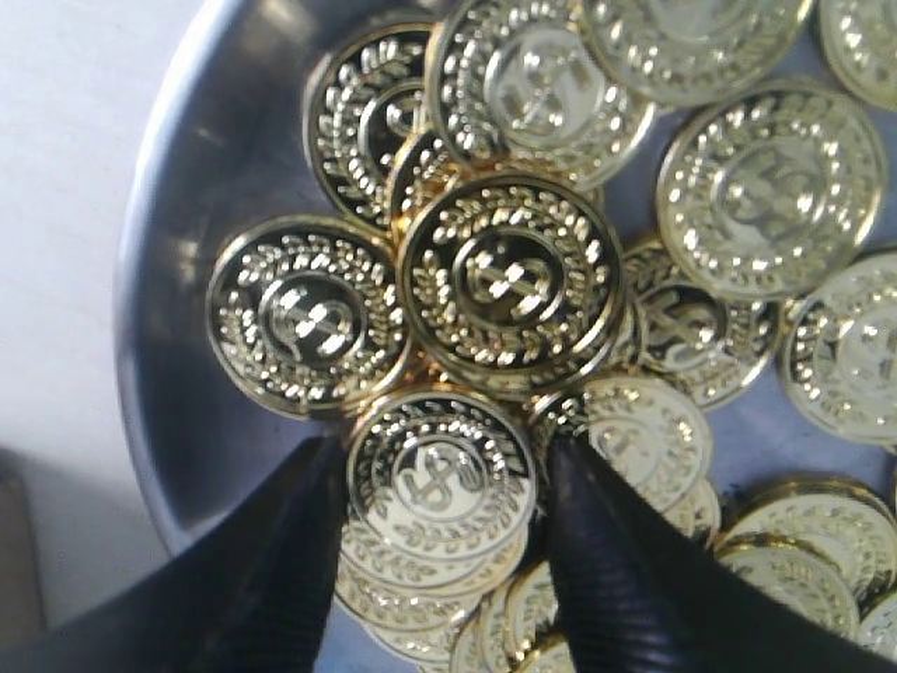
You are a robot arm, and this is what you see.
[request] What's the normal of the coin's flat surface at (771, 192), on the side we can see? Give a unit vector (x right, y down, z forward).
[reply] [-0.03, 0.38, -0.93]
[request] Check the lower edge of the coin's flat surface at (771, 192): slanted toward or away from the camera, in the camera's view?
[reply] Away from the camera
